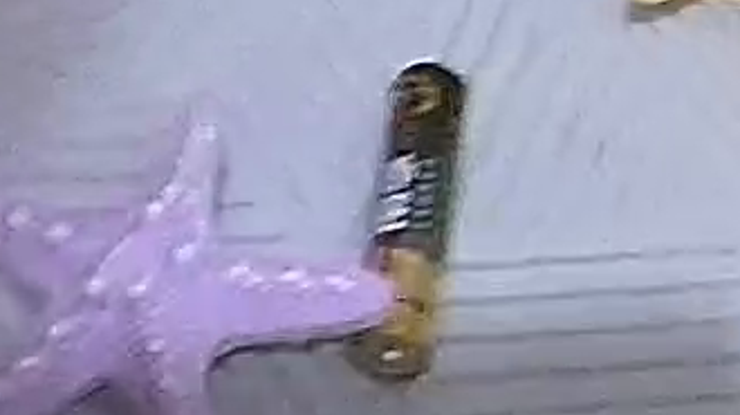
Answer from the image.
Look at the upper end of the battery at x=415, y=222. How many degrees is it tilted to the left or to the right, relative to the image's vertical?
Right by 4°
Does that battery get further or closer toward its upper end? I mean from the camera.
Further
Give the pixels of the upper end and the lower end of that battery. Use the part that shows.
x=424, y=62 and x=401, y=381
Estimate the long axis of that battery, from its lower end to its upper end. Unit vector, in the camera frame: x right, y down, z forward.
[0.06, -0.79, 0.61]
